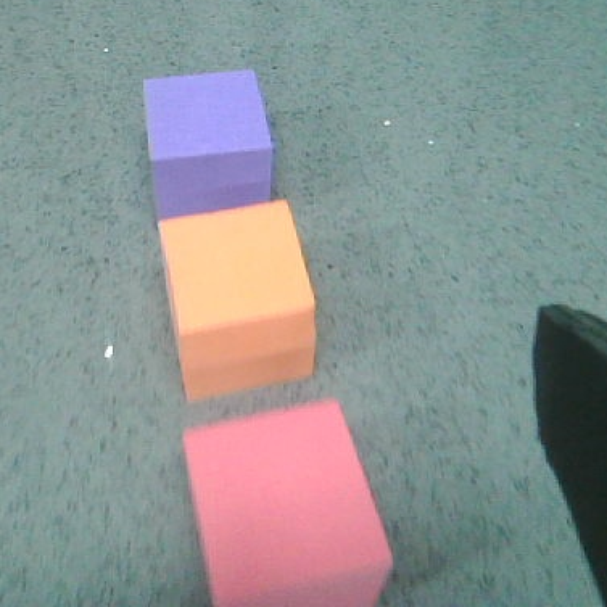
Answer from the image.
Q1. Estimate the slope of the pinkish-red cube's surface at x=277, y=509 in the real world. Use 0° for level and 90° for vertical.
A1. 1 deg.

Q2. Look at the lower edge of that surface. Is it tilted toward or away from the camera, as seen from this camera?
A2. Toward the camera.

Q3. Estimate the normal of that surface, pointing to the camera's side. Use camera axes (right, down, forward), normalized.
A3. (0.05, -0.54, -0.84)

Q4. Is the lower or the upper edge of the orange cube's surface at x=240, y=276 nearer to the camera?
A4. The lower edge.

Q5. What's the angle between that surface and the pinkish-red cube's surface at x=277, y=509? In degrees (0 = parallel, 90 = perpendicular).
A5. 1 deg.

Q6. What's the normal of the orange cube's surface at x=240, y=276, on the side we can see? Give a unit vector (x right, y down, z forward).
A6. (0.04, -0.54, -0.84)

